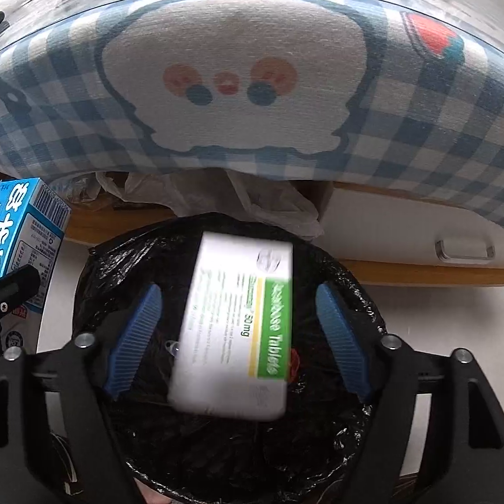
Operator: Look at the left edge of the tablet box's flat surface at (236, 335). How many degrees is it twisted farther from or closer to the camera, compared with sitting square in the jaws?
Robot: 0 degrees.
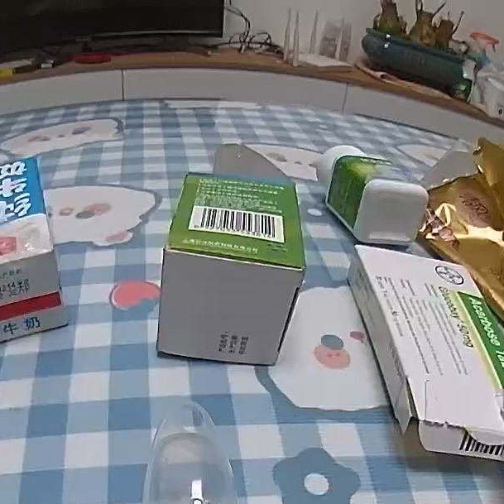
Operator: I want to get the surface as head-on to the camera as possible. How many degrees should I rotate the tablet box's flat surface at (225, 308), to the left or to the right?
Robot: Turn it right by 3 degrees.
